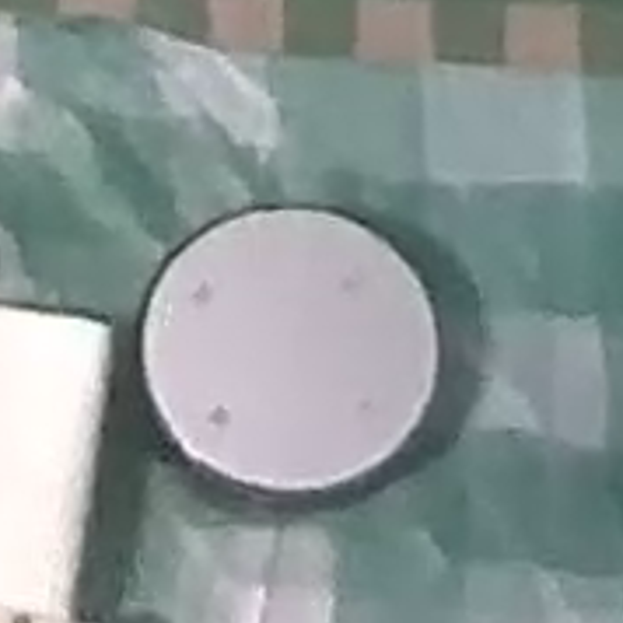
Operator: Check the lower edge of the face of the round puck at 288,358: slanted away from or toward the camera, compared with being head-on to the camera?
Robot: Toward.
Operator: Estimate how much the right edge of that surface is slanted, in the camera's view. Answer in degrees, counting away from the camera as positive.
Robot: 7
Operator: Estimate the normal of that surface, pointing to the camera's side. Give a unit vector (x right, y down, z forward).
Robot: [0.13, -0.33, -0.94]
